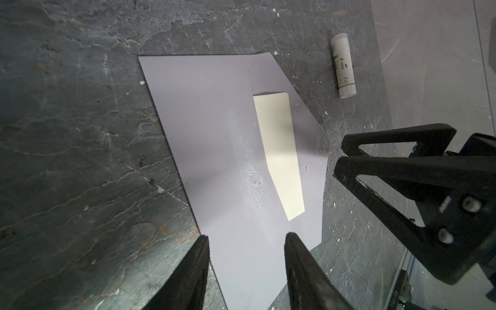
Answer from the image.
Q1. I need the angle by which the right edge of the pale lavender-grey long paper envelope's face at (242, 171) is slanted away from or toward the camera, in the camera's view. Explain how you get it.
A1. Normal (right, down, forward): (0.61, -0.08, -0.79)
Result: away by 36 degrees

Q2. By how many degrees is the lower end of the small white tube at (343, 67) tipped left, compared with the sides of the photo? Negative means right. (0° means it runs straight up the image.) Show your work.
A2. Ends: lower (347, 97); upper (338, 34)
Result: -8

